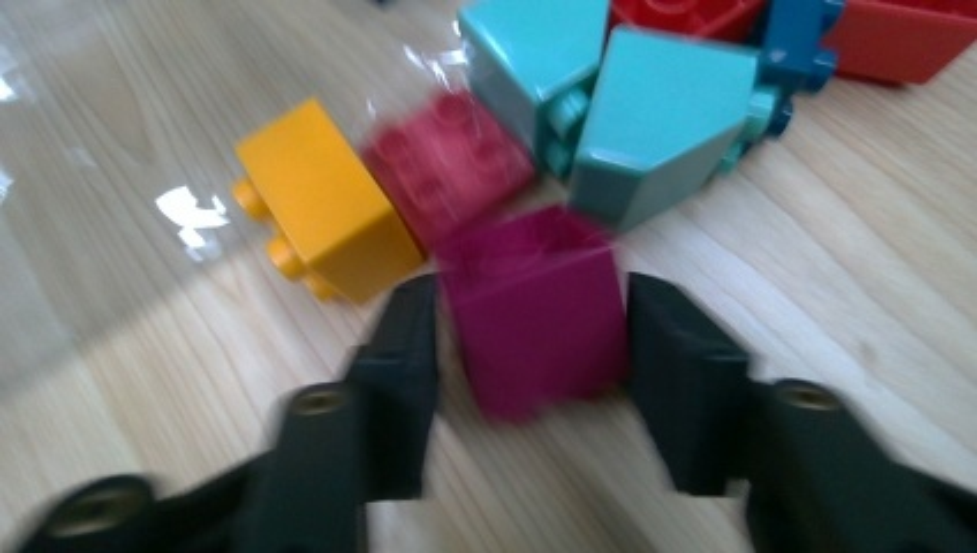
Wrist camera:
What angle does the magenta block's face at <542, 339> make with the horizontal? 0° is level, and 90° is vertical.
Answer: 35 degrees
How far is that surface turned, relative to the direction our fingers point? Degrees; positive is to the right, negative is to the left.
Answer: 9
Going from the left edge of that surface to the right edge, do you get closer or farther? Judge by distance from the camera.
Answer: farther
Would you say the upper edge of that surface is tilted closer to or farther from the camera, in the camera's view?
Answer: closer to the camera
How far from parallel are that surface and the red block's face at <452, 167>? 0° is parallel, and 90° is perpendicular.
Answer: 28 degrees
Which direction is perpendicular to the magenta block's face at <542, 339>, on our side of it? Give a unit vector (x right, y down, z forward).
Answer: (0.17, 0.25, -0.95)
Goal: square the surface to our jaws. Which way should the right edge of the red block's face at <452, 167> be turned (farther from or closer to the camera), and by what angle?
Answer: turn it 1 degree farther from the camera
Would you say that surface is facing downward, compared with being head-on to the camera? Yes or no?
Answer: no
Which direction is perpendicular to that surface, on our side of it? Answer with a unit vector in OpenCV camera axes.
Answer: (-0.01, -0.19, -0.98)
